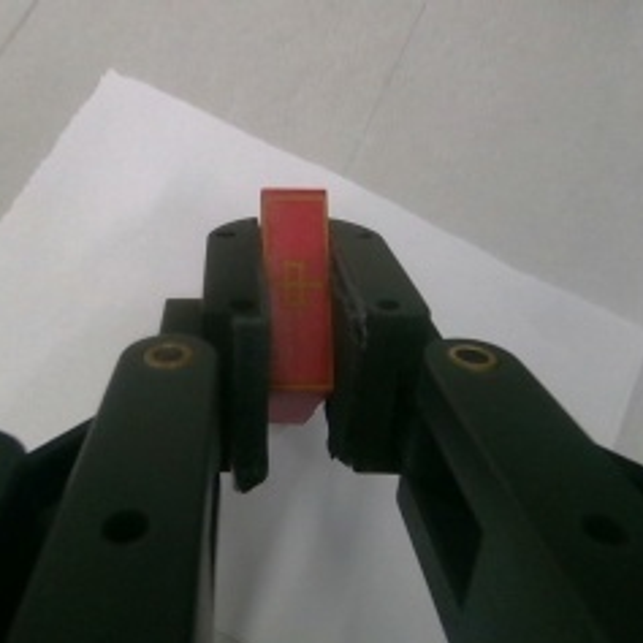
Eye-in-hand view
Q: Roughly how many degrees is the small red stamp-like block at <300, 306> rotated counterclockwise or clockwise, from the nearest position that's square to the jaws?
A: counterclockwise by 3°
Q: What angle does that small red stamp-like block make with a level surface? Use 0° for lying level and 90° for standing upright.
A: 1°
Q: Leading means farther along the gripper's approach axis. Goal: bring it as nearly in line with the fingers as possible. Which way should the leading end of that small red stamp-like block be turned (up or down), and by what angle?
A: turn it down by 59°
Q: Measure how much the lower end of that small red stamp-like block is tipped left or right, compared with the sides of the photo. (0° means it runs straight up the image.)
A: right by 4°
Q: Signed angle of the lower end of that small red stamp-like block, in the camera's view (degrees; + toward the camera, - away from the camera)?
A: 15
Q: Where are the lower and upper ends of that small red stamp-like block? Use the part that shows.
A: <308, 421> and <291, 189>
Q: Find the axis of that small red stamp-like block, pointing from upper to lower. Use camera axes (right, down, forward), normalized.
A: x=0.08, y=0.97, z=-0.23
